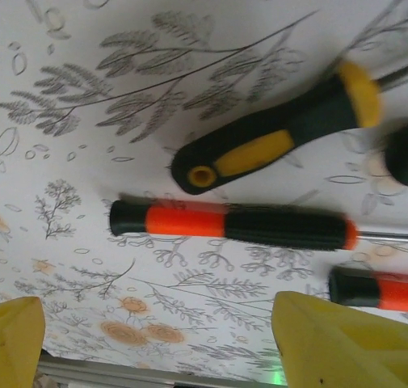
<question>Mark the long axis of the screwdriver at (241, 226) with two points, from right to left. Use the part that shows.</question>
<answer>(407, 238) and (109, 216)</answer>
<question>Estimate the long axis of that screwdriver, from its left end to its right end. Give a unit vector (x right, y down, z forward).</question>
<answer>(0.99, 0.04, -0.15)</answer>
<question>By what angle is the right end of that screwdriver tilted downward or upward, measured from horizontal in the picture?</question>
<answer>4 degrees downward</answer>
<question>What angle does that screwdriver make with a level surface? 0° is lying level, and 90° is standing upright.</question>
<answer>1 degree</answer>
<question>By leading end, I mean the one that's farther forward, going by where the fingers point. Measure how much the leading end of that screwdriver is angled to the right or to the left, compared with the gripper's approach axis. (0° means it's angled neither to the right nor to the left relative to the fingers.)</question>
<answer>73 degrees to the left</answer>
